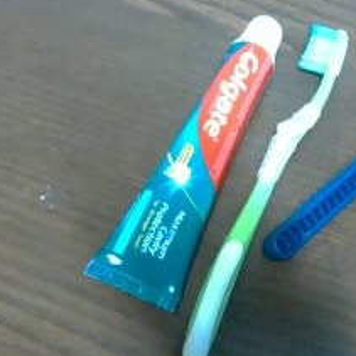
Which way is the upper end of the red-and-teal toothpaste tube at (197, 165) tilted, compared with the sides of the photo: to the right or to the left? To the right
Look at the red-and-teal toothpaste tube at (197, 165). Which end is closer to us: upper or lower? The lower end
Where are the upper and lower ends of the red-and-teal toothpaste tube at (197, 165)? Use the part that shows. (272, 18) and (129, 297)
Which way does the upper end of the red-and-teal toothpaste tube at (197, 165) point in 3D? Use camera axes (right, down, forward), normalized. (0.41, -0.77, 0.50)
